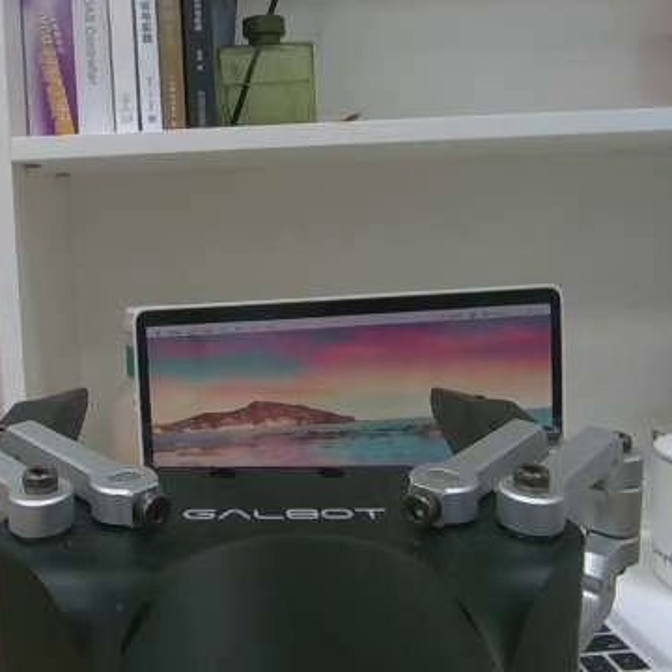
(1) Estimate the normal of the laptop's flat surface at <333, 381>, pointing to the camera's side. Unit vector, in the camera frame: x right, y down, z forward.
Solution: (0.21, 0.18, -0.96)
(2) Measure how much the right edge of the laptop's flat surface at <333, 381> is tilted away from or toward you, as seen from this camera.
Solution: Away by 12 degrees
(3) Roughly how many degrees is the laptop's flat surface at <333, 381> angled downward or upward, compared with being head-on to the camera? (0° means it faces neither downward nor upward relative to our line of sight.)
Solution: Down by 14 degrees
